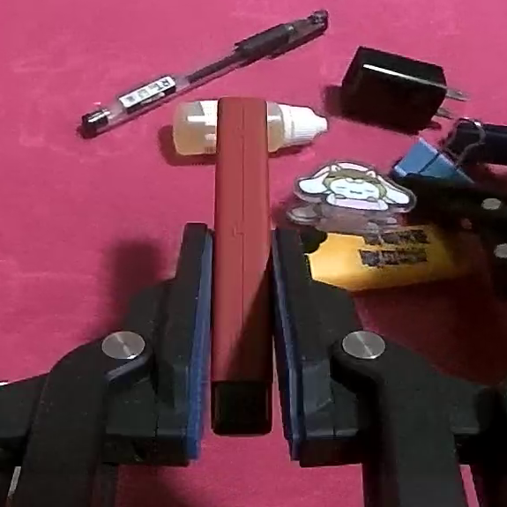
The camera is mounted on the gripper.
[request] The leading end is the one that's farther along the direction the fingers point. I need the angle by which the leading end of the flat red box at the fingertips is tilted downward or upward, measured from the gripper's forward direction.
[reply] Upward by 39°.
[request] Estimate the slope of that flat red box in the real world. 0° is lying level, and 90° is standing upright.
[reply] 7°.
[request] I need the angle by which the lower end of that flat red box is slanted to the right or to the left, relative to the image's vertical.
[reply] To the left by 1°.
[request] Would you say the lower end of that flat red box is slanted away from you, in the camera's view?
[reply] Nope.
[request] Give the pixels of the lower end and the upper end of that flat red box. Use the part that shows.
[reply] <239, 436> and <243, 97>
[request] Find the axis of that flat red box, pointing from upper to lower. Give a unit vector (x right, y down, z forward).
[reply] [0.00, 0.94, -0.35]
